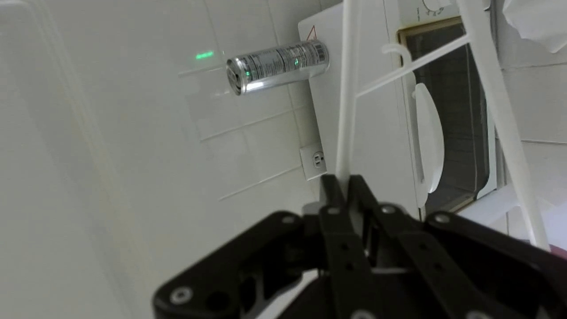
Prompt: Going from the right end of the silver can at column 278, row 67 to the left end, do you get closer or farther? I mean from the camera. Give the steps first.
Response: Ends: left column 228, row 79; right column 328, row 54
Axis, right to left (right, down, forward): x=-0.86, y=0.33, z=-0.38
Result: closer

